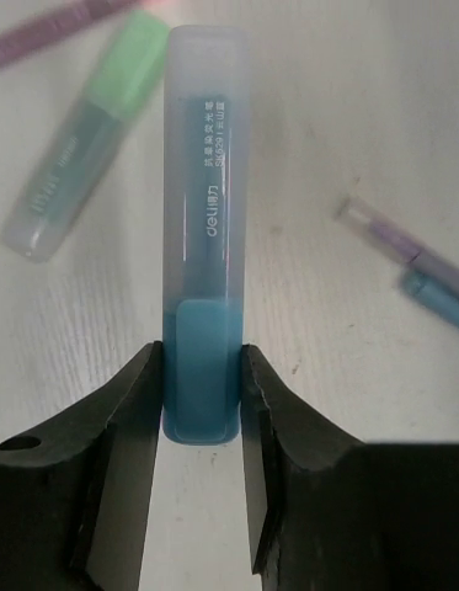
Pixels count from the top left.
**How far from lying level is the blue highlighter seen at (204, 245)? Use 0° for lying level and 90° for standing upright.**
3 degrees.

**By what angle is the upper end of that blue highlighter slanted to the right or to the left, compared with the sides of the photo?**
0 degrees.

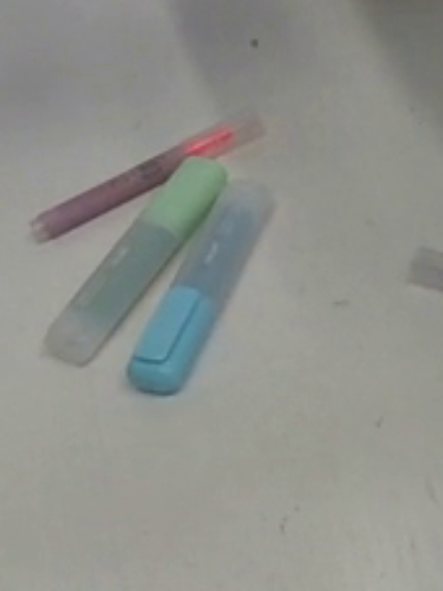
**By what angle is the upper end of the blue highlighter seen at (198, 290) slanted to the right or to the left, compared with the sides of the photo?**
28 degrees right.

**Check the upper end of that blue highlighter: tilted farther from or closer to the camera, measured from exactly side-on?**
Farther.

